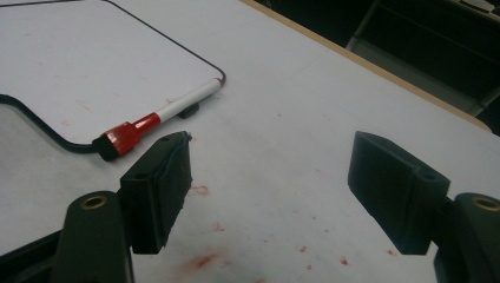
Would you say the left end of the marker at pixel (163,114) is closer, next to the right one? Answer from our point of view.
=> yes
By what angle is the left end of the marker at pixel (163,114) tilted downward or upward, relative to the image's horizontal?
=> downward by 30°
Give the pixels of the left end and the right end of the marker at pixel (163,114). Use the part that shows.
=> (98,151) and (222,80)
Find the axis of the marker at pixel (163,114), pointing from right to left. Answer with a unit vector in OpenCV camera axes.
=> (-0.48, 0.49, -0.73)
